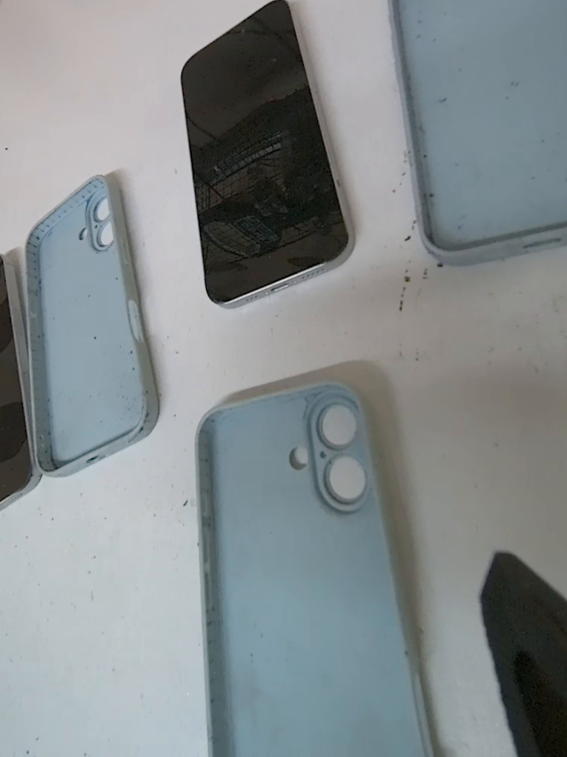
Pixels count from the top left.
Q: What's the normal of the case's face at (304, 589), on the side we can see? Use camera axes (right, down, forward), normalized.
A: [-0.42, -0.19, -0.89]
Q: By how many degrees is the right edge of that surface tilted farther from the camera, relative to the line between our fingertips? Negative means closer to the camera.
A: -31
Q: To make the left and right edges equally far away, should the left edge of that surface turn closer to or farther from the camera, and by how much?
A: turn it 23 degrees closer to the camera
